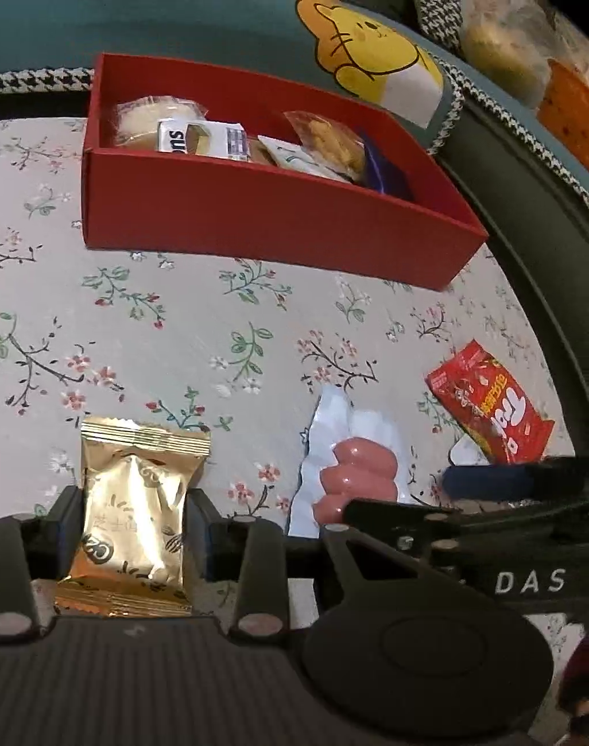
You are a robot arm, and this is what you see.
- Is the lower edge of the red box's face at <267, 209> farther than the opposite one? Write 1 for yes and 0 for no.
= 1
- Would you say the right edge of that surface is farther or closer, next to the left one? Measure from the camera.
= farther
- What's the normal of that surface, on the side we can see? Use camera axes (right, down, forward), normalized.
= [0.20, 0.87, -0.45]
